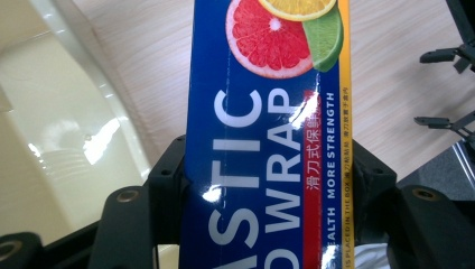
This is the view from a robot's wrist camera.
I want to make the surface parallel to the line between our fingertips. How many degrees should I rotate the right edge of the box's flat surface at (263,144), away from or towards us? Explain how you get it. Normal (right, down, forward): (0.01, -0.12, -0.99)
Line between the fingertips: (1.00, 0.00, 0.00)
Result: turn it 1° towards us
